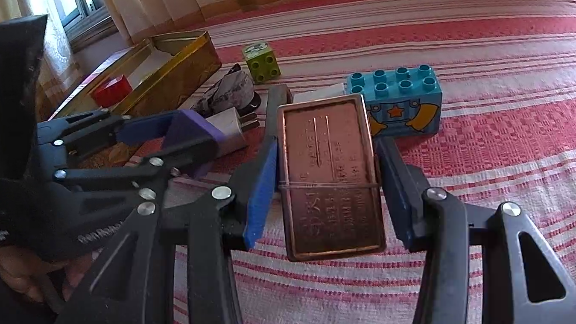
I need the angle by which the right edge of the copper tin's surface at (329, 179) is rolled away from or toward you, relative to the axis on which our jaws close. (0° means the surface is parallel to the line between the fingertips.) Toward by 8 degrees
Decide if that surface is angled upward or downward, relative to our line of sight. Up
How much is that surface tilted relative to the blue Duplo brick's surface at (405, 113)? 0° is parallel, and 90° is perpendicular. 66 degrees
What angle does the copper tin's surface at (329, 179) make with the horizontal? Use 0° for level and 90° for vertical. 21 degrees
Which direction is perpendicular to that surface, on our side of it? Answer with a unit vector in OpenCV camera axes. [-0.27, -0.28, -0.92]
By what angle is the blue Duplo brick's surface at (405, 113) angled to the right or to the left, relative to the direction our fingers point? Left by 6 degrees
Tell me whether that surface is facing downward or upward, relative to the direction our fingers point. Down
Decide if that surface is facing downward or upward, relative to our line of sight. Down
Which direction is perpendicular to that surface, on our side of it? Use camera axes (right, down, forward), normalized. [-0.21, 0.76, -0.62]
